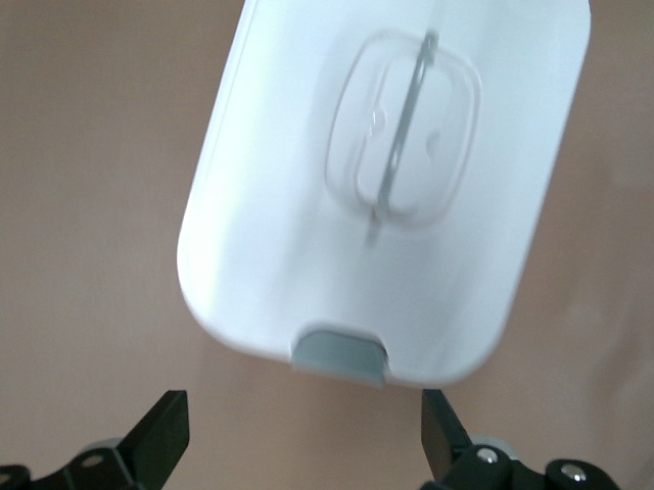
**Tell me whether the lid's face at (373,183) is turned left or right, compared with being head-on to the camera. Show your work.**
Normal (right, down, forward): x=0.20, y=0.09, z=-0.98
Result: Right.

